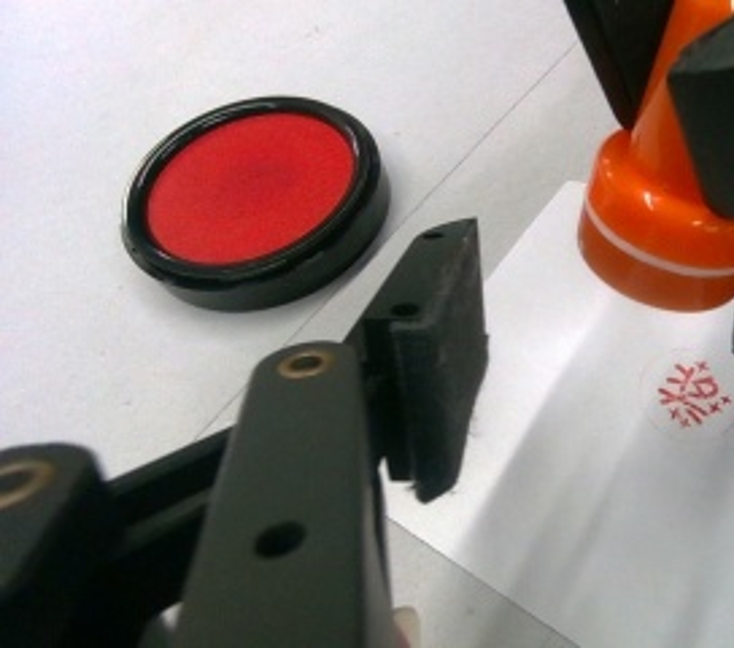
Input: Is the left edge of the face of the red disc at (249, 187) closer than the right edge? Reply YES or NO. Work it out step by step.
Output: Normal (right, down, forward): (-0.30, -0.50, -0.81)
Result: NO
